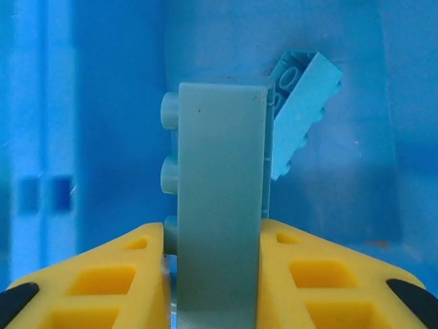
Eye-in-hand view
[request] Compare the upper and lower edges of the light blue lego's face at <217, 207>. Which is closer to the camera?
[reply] upper
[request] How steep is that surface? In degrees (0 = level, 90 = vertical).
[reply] 12°
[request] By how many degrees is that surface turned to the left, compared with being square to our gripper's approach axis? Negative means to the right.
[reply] 7
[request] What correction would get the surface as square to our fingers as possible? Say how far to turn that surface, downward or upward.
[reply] turn it down by 20°
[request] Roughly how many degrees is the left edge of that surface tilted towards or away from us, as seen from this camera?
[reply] away by 5°
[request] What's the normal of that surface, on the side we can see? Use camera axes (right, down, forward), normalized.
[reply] x=-0.08, y=0.25, z=-0.96
